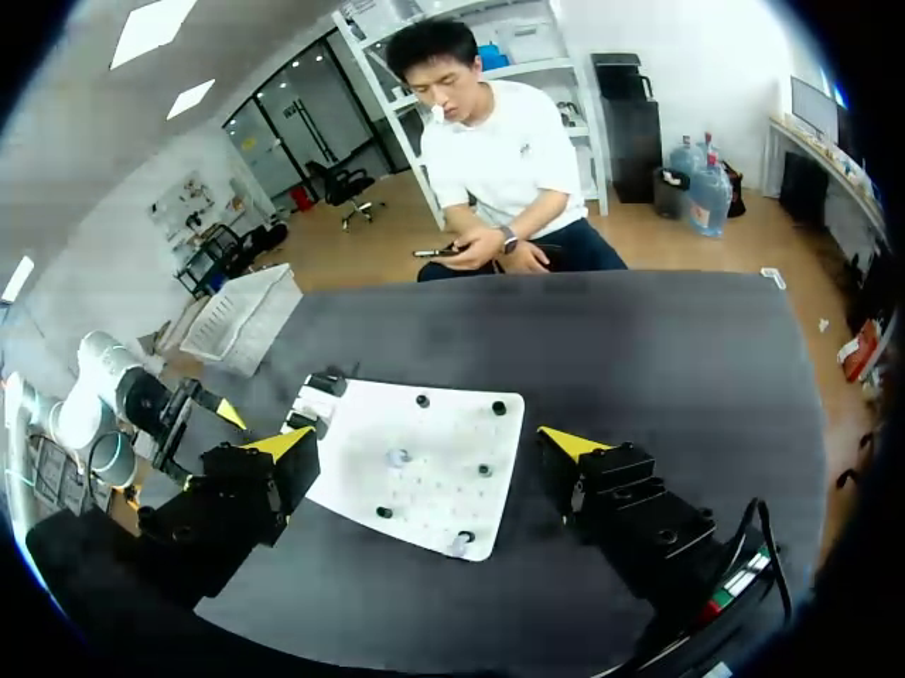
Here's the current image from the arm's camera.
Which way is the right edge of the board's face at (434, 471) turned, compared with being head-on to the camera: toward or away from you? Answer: toward me
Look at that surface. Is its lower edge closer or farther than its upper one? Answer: closer
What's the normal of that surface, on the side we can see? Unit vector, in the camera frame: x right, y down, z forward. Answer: (-0.32, -0.61, -0.72)
